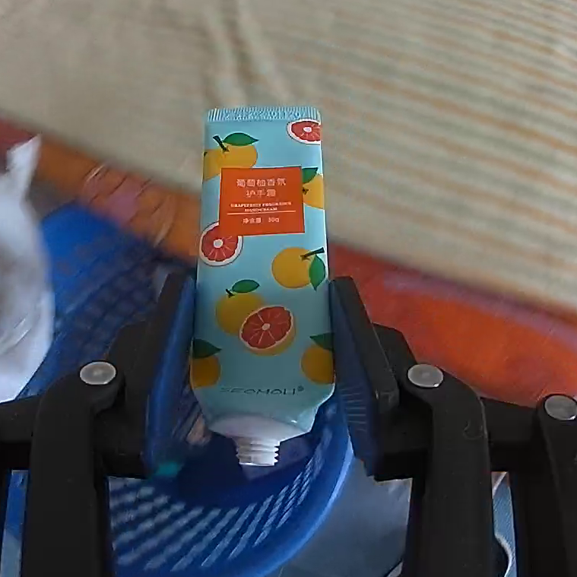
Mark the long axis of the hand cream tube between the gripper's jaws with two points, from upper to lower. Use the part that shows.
[265, 105] and [256, 467]
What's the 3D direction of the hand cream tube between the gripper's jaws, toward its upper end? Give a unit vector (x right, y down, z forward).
x=0.00, y=-0.96, z=0.27
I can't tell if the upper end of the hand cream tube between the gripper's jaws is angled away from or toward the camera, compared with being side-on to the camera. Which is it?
Away from the camera
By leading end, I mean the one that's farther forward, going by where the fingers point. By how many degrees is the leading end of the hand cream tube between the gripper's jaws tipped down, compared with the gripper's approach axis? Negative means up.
-44
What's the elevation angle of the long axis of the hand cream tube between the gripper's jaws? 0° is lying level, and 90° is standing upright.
5 degrees
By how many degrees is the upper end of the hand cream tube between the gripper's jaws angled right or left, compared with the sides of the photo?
Right by 1 degree
